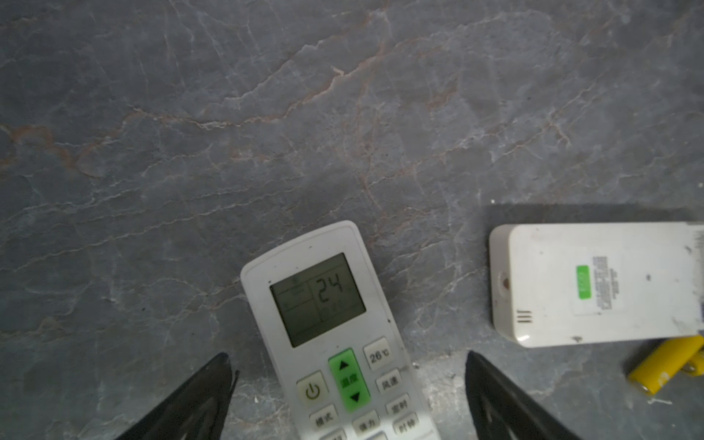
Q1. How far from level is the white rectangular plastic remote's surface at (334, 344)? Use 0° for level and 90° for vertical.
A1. 0 deg

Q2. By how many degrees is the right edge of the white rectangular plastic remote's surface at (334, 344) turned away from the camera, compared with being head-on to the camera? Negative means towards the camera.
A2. 3

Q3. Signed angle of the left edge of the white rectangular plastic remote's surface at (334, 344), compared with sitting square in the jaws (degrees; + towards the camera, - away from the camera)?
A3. 5

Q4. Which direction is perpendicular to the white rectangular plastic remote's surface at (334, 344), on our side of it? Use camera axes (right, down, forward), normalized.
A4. (0.11, -0.09, -0.99)

